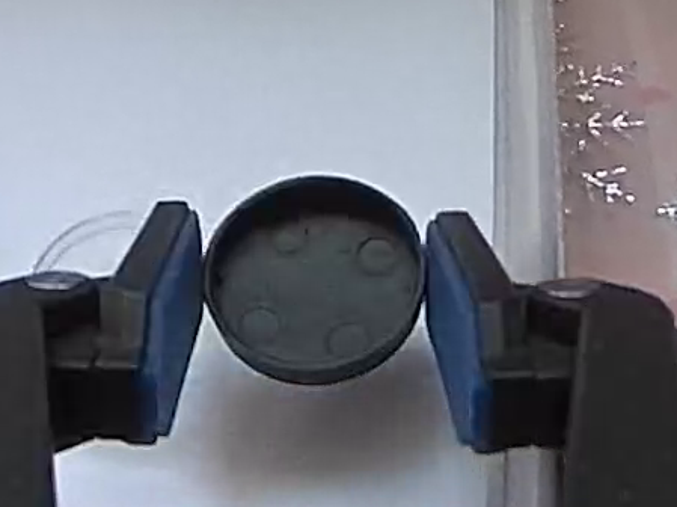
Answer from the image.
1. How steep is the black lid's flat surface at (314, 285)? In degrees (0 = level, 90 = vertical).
14 degrees.
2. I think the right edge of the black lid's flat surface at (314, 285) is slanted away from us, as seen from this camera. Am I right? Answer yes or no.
No.
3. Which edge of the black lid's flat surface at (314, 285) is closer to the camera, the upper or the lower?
The lower edge.
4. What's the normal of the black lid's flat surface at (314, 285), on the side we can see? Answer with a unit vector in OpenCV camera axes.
(-0.11, -0.34, -0.93)
